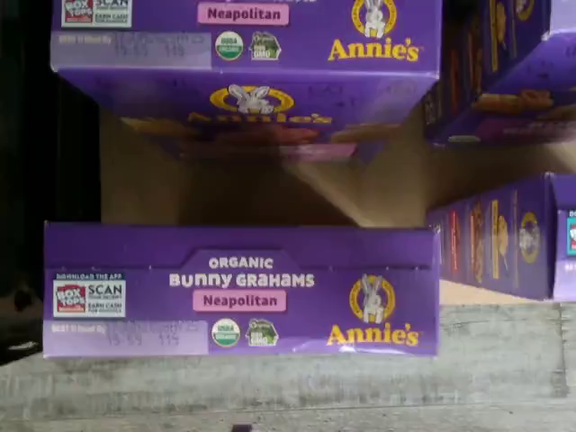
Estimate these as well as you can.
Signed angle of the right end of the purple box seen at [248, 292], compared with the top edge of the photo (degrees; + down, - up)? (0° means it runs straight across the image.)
1
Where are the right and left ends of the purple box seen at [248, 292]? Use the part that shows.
[441, 297] and [41, 288]
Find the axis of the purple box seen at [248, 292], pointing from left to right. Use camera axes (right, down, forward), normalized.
x=1.00, y=0.02, z=-0.03
